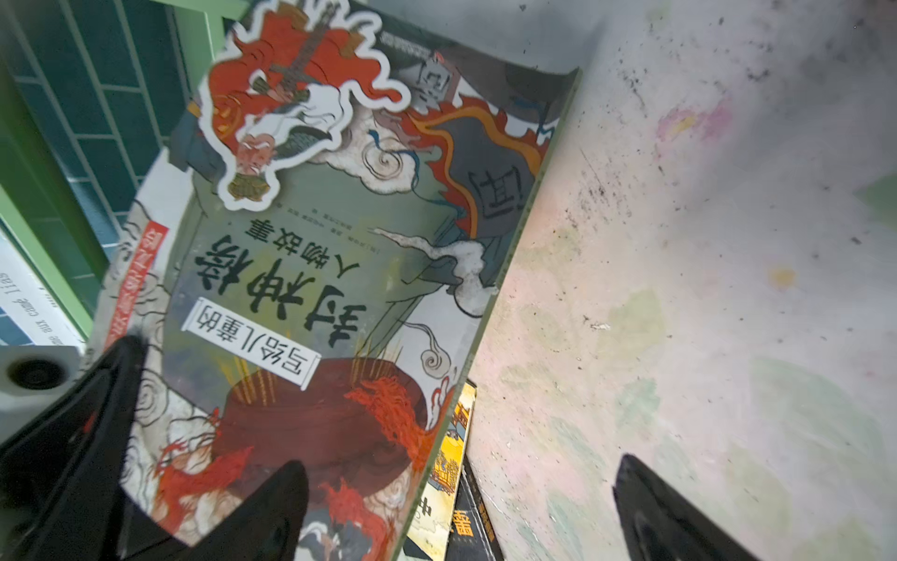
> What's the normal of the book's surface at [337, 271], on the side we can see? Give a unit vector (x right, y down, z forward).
(-0.11, -0.19, -0.97)
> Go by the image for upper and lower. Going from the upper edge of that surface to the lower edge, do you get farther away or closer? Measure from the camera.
closer
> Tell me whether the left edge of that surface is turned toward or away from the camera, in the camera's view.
away
